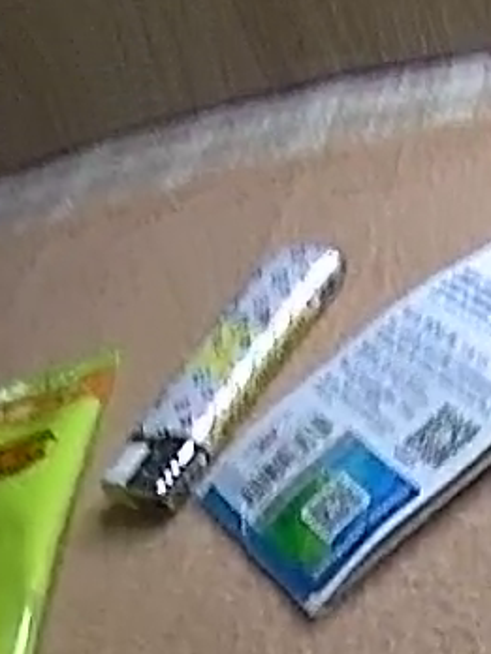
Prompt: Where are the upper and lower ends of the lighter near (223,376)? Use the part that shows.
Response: (327,242) and (126,515)

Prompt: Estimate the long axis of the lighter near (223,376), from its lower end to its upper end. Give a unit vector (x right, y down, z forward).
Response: x=0.52, y=-0.71, z=0.47

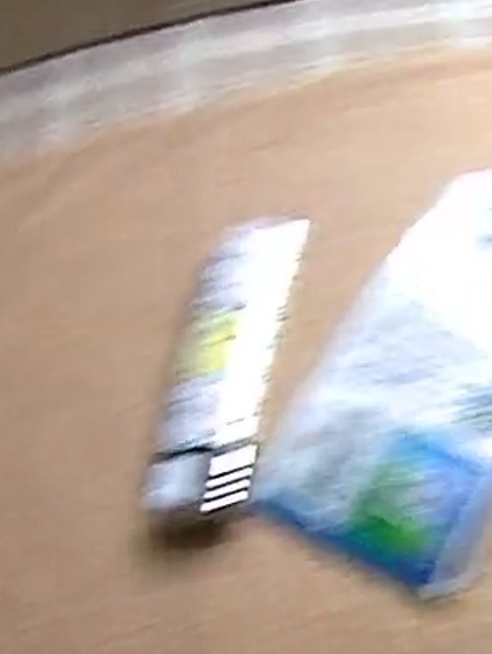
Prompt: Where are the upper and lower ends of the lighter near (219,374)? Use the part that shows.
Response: (271,207) and (182,546)

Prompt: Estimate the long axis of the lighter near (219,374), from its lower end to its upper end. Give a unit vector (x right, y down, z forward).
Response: x=0.24, y=-0.81, z=0.53

